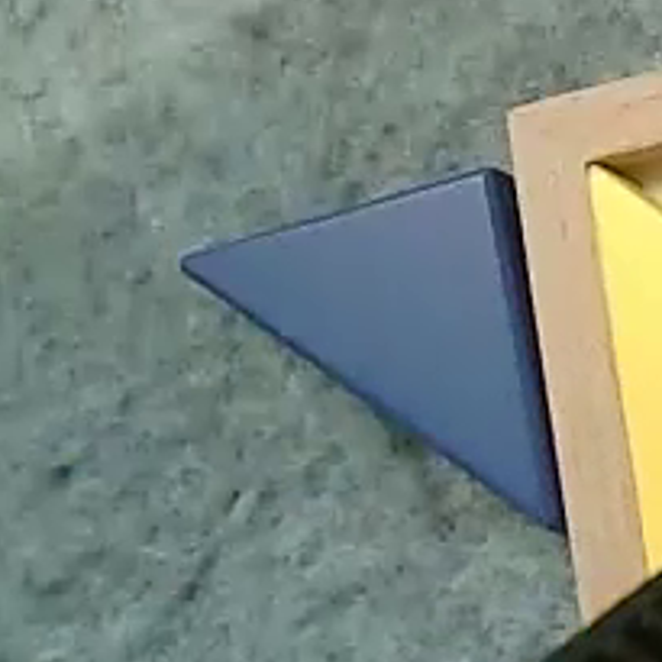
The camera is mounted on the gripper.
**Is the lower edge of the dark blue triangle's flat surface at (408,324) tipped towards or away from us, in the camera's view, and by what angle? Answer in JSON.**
{"direction": "towards", "degrees": 6}

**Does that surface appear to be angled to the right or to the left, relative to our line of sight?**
Left

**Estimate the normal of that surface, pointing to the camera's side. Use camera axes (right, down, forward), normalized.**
x=-0.57, y=-0.09, z=-0.82

